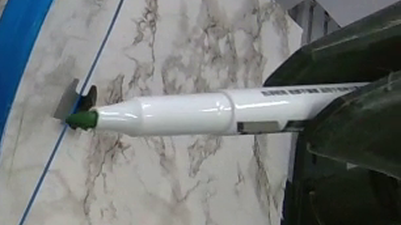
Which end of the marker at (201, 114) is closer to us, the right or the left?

The left end

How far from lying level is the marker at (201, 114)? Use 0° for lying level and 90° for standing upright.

18 deg

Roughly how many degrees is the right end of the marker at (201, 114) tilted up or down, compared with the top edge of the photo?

4 deg up

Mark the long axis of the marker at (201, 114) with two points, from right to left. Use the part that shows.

(367, 102) and (66, 123)

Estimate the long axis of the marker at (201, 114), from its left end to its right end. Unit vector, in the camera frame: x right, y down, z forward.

(0.80, -0.03, 0.60)

